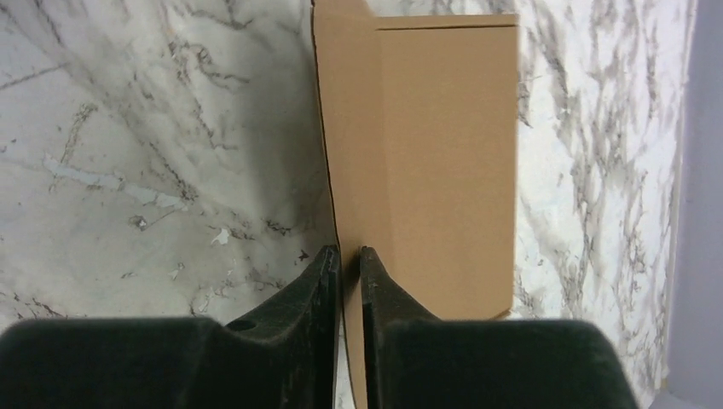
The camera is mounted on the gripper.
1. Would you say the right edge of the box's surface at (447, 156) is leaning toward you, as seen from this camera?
Nope.
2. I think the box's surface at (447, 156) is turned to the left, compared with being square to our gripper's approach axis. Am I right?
Nope.
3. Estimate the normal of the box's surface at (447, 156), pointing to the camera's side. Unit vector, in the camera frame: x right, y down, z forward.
(0.42, 0.20, -0.89)
